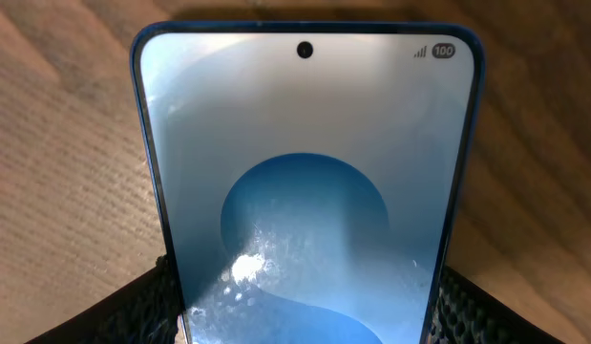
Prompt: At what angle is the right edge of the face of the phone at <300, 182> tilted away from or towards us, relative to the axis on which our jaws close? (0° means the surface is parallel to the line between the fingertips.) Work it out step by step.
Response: Normal (right, down, forward): [-0.04, 0.35, -0.94]
Line between the fingertips: [1.00, 0.01, -0.04]
Result: 0°

